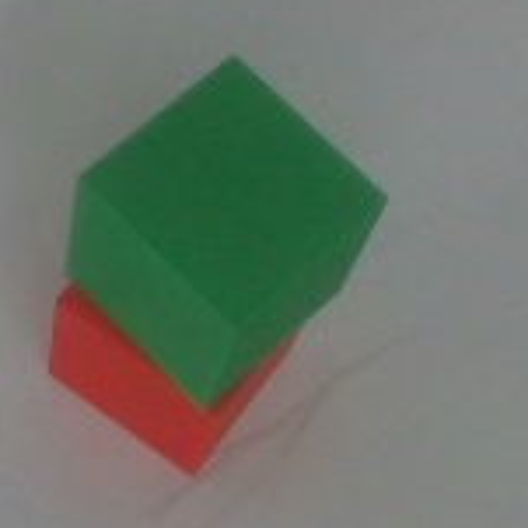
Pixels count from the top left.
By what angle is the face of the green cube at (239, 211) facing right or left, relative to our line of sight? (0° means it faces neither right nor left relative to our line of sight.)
10 degrees right
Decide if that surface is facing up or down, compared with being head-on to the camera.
up
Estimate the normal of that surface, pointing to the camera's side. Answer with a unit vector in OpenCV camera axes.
x=0.17, y=-0.38, z=-0.91
